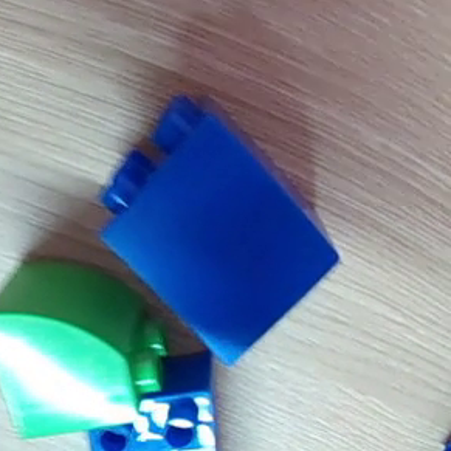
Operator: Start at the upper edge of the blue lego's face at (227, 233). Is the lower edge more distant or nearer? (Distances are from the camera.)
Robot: more distant
